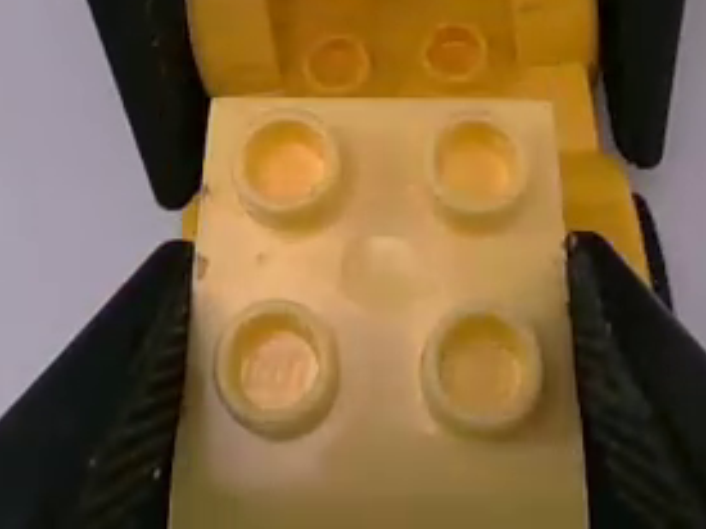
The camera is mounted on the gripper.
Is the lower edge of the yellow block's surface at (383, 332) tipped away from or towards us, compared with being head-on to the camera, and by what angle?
7° towards
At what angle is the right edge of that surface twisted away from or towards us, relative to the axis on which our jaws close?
1° towards
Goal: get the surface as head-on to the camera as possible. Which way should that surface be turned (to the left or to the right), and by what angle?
turn it 1° right
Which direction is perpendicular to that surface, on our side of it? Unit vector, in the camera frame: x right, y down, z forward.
(-0.04, -0.18, -0.98)
